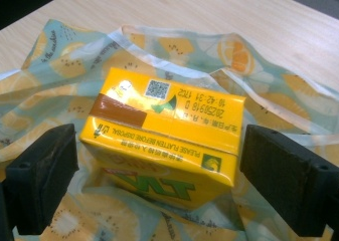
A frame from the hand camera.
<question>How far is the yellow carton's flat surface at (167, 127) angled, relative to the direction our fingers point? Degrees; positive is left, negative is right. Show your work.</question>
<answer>Normal (right, down, forward): (0.05, -0.39, -0.92)
Fingers: (-0.14, -0.31, 0.94)
Result: 7</answer>
